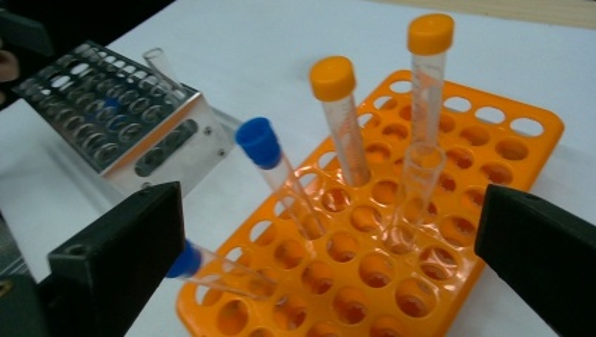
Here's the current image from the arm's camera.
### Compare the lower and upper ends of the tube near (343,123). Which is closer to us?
Upper

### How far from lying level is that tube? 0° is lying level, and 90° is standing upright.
86 deg

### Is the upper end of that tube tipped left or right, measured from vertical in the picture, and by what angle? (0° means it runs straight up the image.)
15 deg left

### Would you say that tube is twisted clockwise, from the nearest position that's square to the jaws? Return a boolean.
False

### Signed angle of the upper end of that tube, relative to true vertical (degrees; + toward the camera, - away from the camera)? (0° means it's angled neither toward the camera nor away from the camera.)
0

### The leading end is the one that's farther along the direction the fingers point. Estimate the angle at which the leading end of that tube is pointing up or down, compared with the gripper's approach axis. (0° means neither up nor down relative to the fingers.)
55 deg down

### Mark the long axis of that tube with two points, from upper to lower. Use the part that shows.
(325,58) and (359,186)

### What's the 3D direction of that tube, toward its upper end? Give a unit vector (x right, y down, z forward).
x=-0.29, y=-0.58, z=-0.76

